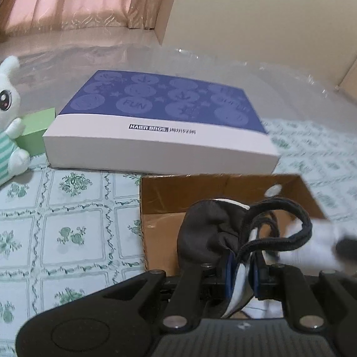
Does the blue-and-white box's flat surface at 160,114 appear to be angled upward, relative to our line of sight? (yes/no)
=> yes
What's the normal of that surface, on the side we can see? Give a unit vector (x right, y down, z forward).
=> [0.13, -0.71, -0.69]
